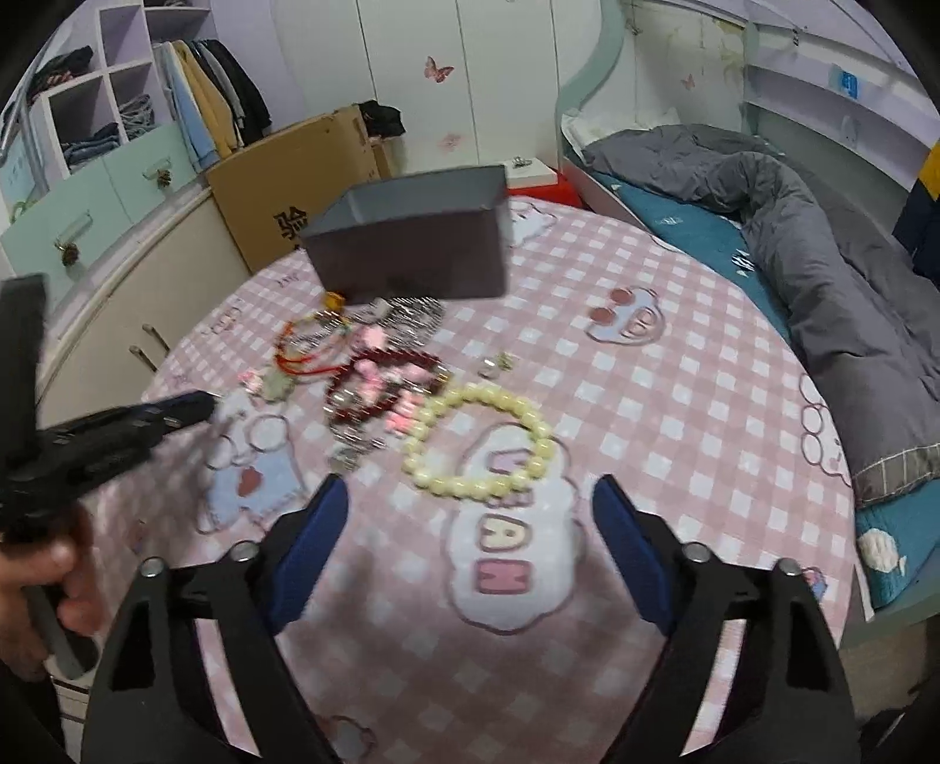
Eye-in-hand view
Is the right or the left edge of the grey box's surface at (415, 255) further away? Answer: left
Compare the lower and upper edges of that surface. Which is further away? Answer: lower
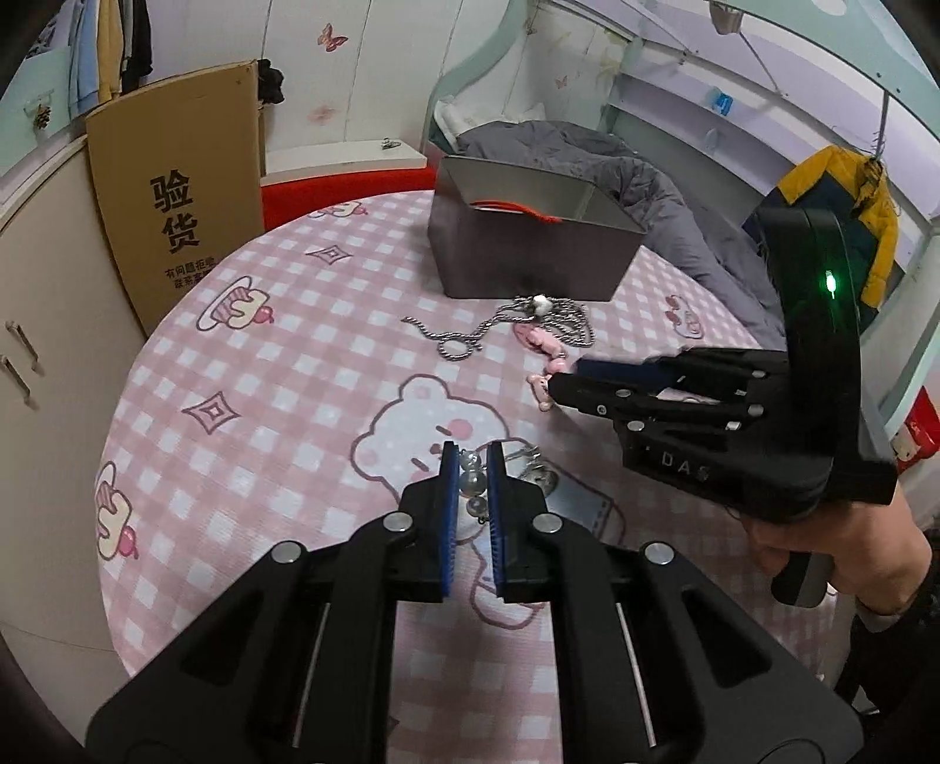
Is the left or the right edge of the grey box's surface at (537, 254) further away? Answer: right
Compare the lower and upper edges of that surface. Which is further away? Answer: lower
